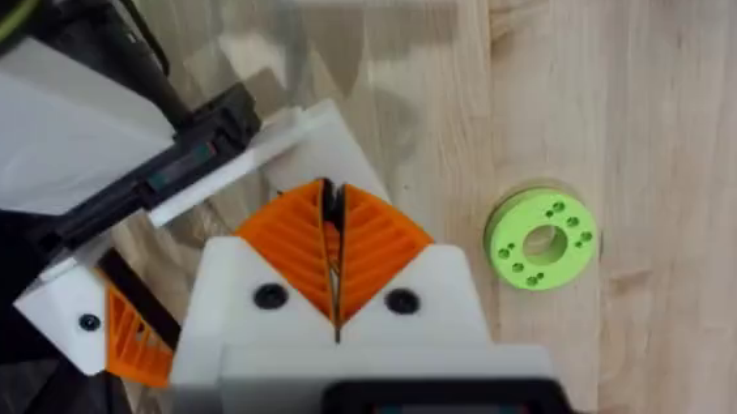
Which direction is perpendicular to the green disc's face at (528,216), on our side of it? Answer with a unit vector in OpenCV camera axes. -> [0.10, 0.37, -0.92]
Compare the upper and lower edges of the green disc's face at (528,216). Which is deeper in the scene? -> Lower.
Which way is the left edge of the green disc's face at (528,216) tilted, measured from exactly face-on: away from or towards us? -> Towards.
